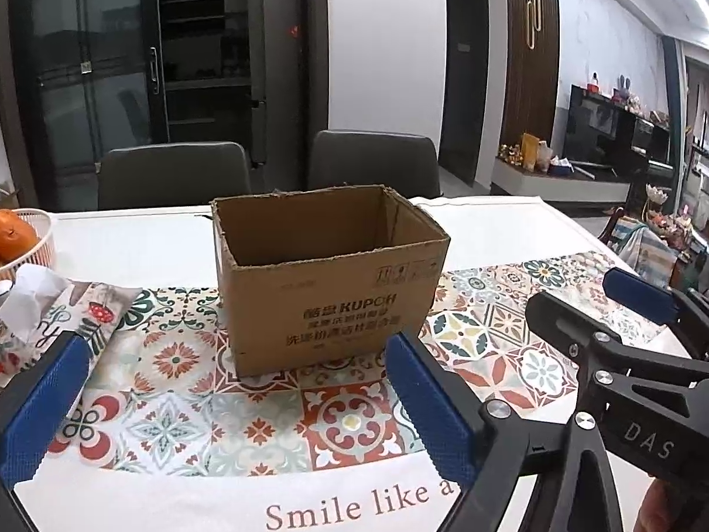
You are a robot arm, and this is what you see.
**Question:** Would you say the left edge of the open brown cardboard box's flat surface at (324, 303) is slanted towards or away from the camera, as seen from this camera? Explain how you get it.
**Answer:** Normal (right, down, forward): x=0.41, y=0.55, z=-0.73
Result: Towards.

